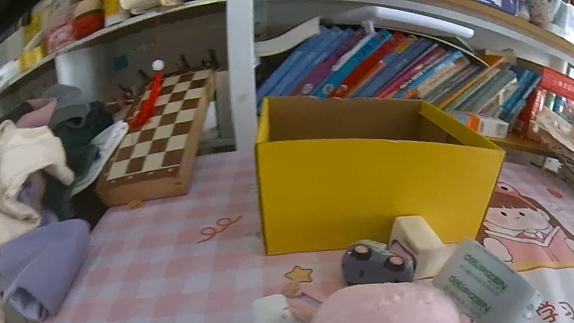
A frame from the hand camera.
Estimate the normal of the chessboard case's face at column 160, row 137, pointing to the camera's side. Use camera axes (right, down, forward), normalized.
[-0.04, -0.67, -0.74]
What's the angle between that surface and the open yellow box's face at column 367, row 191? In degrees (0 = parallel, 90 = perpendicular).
65 deg
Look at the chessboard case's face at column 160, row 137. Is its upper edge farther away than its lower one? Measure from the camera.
yes
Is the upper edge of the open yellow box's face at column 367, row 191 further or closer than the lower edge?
closer
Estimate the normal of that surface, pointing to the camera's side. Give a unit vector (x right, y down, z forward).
[0.04, 0.39, -0.92]
